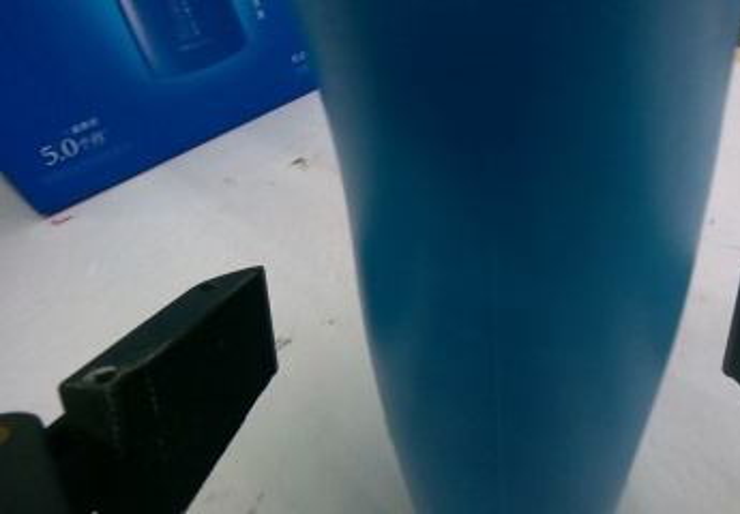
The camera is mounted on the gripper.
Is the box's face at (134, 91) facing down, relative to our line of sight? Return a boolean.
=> True
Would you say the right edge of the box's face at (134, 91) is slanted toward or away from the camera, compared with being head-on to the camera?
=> Away
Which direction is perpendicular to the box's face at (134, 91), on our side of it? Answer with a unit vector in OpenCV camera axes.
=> x=0.67, y=0.37, z=-0.65
